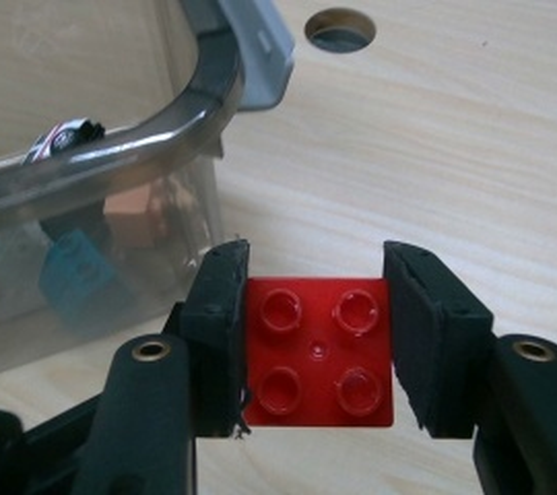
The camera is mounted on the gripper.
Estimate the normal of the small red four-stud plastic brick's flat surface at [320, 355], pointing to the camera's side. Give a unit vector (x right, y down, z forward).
x=0.01, y=-0.18, z=-0.98

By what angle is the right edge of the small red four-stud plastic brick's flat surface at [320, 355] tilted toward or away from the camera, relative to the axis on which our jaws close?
0 deg

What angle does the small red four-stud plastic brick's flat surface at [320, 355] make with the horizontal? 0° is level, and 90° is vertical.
18 deg

